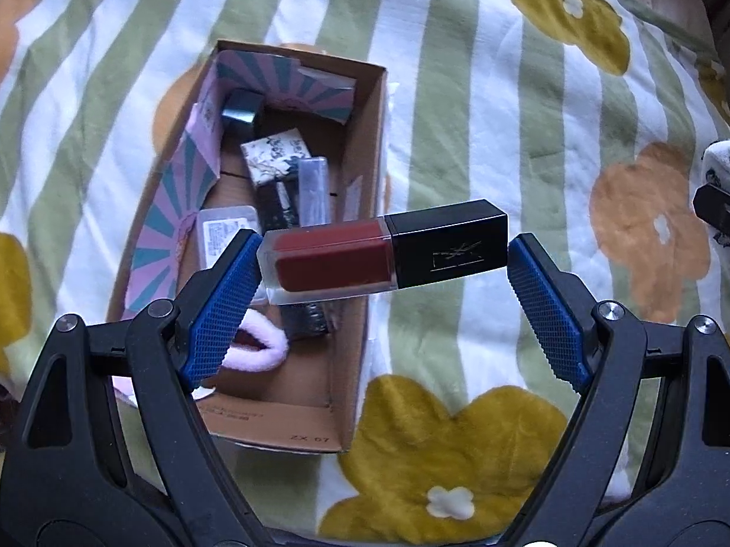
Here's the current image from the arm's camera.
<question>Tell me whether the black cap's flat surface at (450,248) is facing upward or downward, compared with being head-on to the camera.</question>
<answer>Down</answer>
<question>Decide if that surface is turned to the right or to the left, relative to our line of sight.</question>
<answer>Right</answer>
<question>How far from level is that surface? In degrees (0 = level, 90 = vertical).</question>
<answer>32°</answer>
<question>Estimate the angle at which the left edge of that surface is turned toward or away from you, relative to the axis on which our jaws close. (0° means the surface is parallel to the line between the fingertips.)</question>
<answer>8° toward</answer>
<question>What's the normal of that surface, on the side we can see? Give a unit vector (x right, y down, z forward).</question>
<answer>x=0.10, y=0.44, z=-0.89</answer>
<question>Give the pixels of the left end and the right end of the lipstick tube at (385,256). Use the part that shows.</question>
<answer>(260,274) and (509,228)</answer>
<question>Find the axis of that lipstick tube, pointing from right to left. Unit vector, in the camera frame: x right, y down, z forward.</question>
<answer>x=-0.98, y=0.18, z=0.00</answer>
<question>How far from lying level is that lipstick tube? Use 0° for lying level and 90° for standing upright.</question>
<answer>7°</answer>
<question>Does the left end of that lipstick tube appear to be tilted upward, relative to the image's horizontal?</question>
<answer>No</answer>
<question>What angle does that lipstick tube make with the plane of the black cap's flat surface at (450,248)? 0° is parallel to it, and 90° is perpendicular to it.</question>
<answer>1°</answer>
